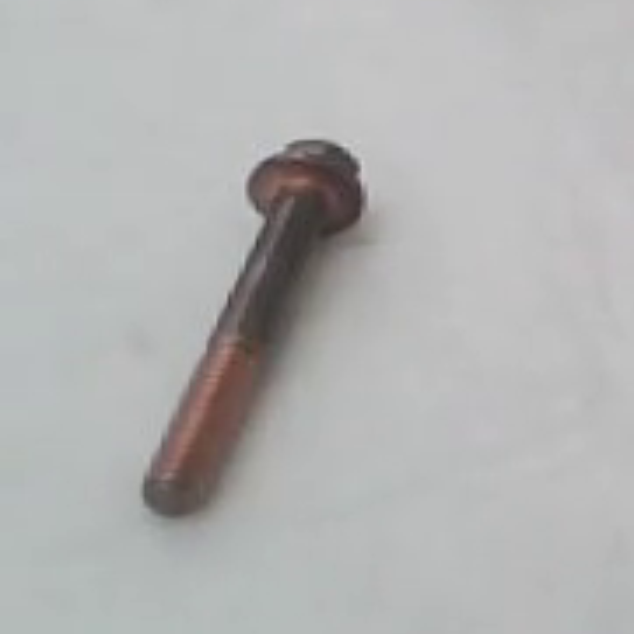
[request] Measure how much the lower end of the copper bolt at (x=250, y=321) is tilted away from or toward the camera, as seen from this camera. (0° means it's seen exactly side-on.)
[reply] 38 deg toward.
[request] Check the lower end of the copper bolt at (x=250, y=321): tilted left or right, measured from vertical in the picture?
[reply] Left.
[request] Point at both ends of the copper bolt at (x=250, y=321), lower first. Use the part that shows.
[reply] (x=166, y=514) and (x=329, y=142)
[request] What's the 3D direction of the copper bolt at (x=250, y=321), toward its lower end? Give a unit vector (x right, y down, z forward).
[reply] (-0.24, 0.75, -0.62)
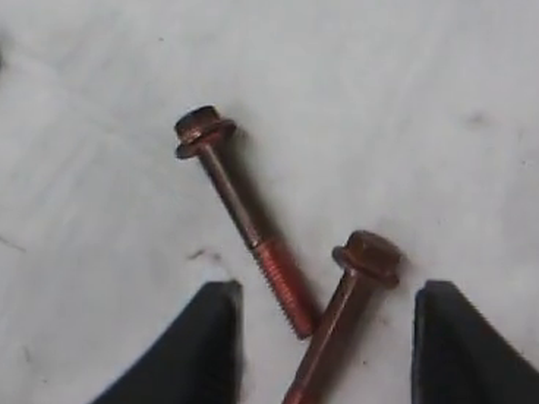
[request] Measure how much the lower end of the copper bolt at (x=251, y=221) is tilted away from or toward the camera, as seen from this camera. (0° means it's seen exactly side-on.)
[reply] 6 deg toward.
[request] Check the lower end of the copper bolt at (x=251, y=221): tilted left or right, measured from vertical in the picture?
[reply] Right.
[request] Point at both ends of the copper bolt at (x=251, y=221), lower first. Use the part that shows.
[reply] (x=315, y=332) and (x=189, y=113)
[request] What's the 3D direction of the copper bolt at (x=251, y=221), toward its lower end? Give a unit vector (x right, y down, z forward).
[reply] (0.50, 0.86, -0.11)
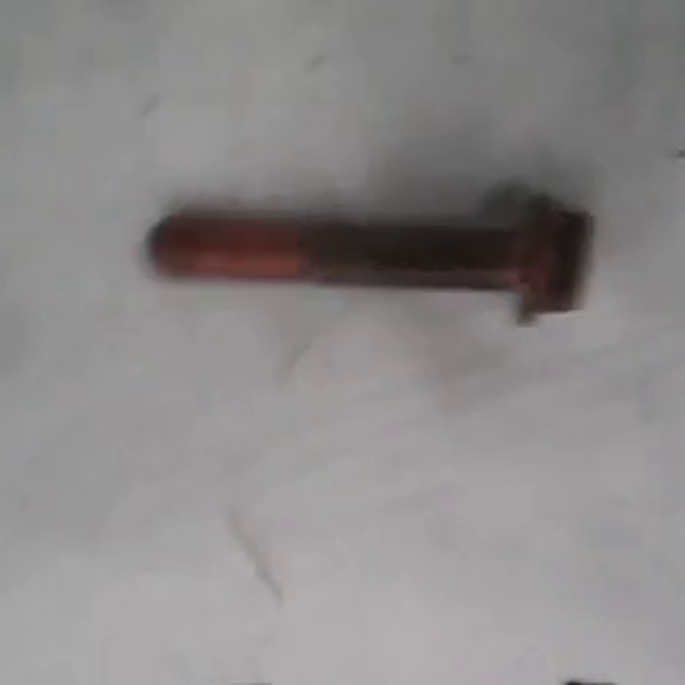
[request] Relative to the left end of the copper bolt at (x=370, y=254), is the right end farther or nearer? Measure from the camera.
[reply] Nearer.
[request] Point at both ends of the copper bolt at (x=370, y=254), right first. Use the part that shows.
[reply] (x=587, y=267) and (x=149, y=240)
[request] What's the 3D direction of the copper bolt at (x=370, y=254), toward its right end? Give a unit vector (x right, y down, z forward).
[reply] (0.97, 0.07, -0.22)
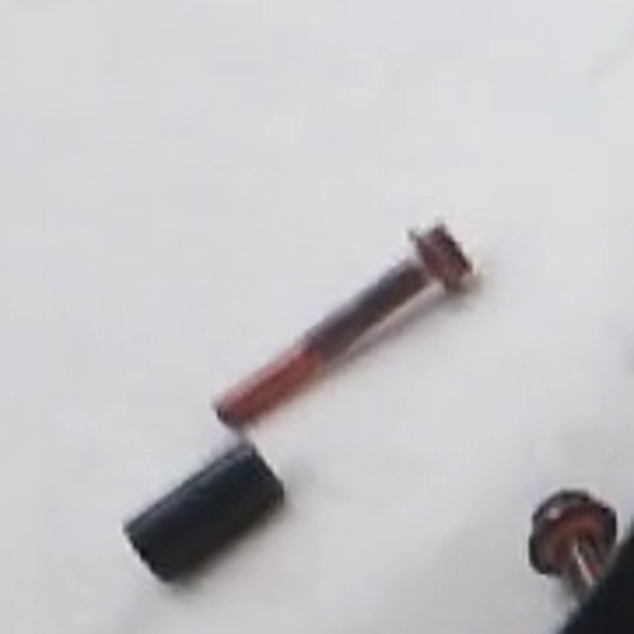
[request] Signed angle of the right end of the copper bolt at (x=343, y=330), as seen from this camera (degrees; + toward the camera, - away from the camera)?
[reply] -1
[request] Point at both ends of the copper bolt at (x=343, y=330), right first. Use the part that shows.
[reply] (x=456, y=242) and (x=223, y=424)
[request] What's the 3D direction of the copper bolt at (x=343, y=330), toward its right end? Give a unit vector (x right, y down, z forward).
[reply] (0.78, -0.63, 0.01)
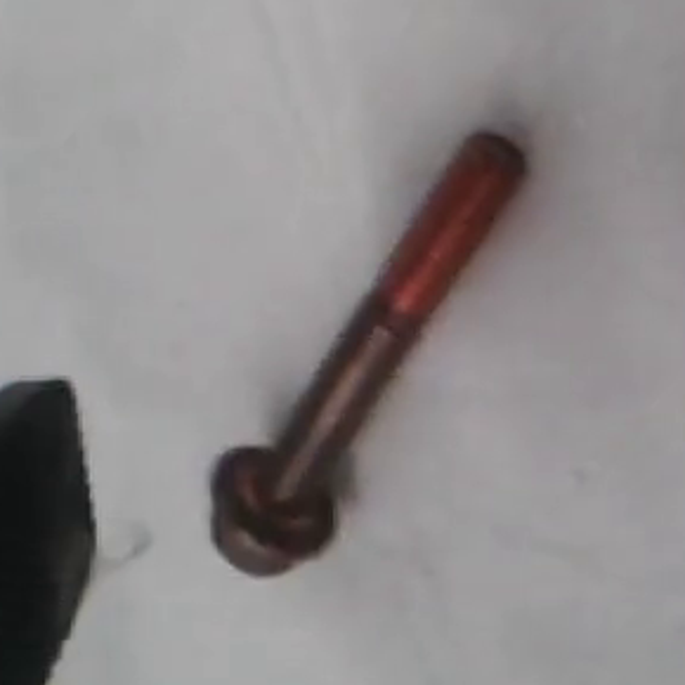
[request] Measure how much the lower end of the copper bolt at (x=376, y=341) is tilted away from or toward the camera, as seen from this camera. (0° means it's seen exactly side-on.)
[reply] 34 deg away.
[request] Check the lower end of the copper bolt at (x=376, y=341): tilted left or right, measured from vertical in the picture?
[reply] Left.
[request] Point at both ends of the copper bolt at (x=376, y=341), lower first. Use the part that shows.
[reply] (x=235, y=566) and (x=504, y=137)
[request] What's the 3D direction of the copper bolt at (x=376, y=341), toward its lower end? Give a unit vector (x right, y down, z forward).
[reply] (-0.43, 0.71, 0.55)
